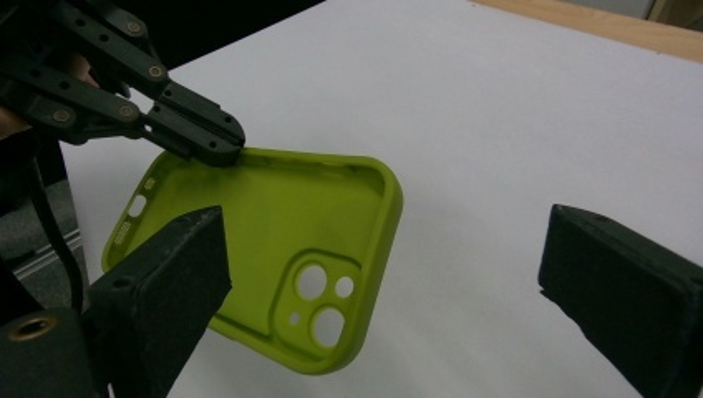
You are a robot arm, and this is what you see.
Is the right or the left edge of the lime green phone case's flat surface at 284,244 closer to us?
Right
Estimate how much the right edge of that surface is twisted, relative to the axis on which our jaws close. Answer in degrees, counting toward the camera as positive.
28
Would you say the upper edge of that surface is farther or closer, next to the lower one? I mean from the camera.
Farther
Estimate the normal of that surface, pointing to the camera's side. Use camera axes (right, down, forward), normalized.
(-0.45, -0.36, -0.82)
